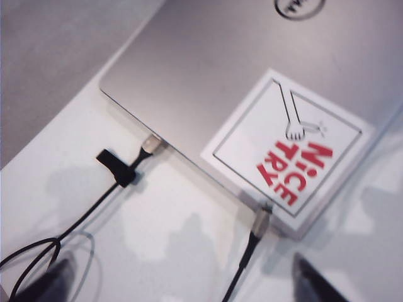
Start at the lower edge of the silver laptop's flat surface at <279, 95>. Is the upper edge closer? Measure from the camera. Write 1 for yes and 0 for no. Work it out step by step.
Normal (right, down, forward): (-0.29, -0.26, -0.92)
Result: 0
